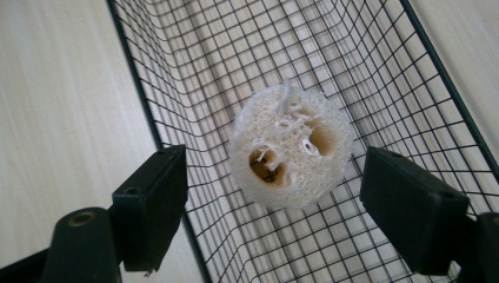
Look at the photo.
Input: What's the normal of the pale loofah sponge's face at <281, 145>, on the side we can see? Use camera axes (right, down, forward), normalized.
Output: [-0.02, 0.13, -0.99]
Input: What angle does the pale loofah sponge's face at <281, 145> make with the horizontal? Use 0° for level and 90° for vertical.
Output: 15°
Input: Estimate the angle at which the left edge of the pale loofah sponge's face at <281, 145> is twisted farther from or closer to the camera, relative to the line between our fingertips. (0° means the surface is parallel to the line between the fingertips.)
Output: Farther from the camera by 2°
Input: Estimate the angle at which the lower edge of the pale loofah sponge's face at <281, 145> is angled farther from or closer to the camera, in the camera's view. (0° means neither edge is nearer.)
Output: Farther from the camera by 9°
